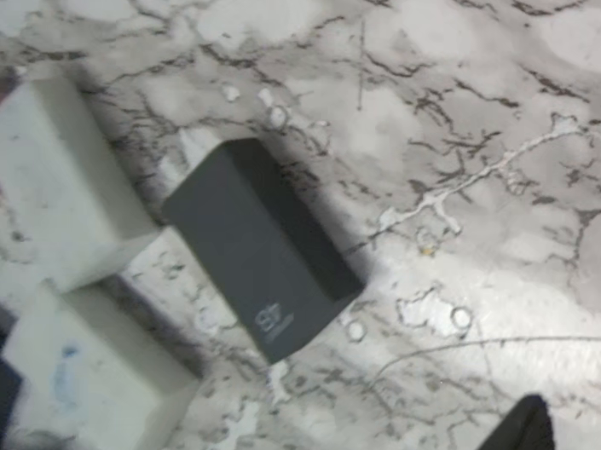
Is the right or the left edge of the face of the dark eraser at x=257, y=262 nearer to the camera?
right
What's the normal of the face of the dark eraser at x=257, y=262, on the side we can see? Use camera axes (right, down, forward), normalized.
[-0.69, 0.19, -0.70]
